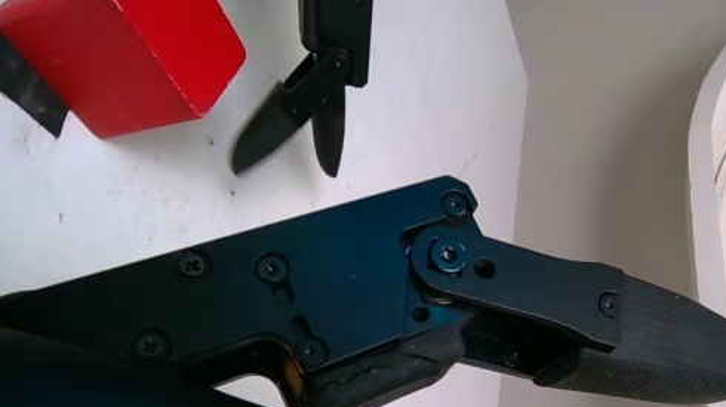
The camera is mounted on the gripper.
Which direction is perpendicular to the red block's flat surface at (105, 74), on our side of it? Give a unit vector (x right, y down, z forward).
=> (-0.28, 0.68, -0.68)
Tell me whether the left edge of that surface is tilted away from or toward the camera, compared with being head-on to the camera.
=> away from the camera
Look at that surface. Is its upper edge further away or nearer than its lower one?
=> nearer
